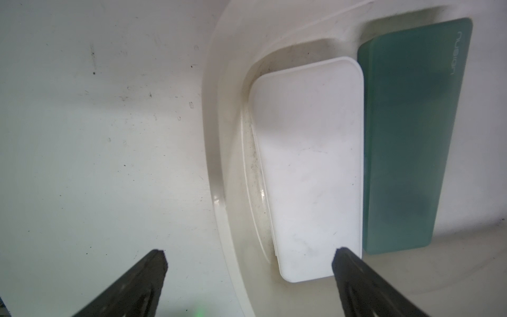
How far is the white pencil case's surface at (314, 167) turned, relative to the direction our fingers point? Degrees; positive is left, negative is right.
-3

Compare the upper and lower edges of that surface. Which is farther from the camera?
the lower edge

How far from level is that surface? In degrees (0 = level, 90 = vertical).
3 degrees

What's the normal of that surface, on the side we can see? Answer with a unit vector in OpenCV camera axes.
x=0.06, y=0.31, z=-0.95

